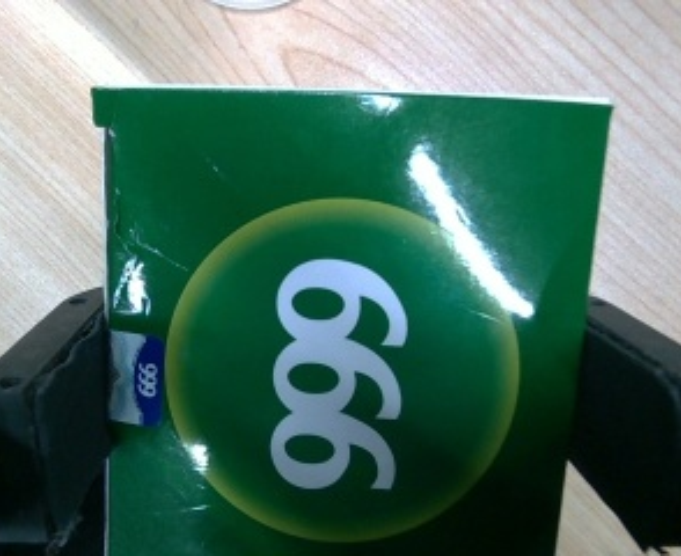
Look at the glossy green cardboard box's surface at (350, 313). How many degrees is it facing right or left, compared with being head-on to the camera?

right by 4 deg

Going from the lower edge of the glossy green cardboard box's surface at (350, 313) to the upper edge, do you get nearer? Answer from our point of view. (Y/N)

Y

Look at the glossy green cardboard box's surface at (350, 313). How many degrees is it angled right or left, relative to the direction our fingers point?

left by 4 deg

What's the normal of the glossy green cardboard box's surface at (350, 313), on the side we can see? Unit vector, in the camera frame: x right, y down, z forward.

[0.05, 0.14, -0.99]

